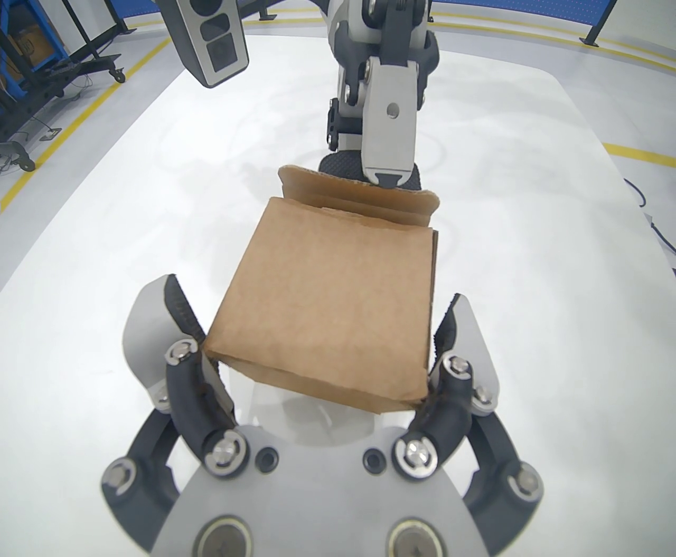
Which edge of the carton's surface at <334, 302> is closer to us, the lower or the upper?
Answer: the lower edge
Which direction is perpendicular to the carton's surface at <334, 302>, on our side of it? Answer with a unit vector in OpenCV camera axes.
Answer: [0.05, -0.53, -0.85]
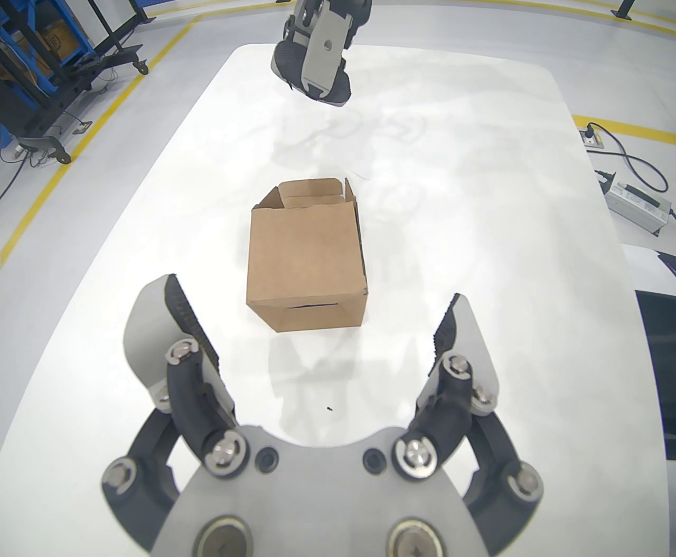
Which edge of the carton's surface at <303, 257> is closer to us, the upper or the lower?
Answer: the lower edge
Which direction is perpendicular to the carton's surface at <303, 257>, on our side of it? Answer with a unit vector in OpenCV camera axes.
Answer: [-0.02, -0.44, -0.90]
